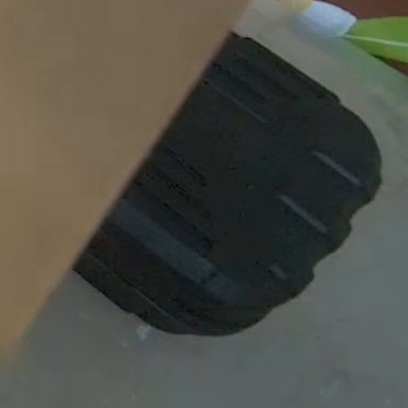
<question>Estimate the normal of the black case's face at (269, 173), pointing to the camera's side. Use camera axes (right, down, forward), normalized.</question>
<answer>(0.55, -0.36, -0.75)</answer>
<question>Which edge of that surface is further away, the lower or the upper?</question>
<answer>the upper edge</answer>
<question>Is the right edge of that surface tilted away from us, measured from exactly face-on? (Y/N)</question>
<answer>Y</answer>
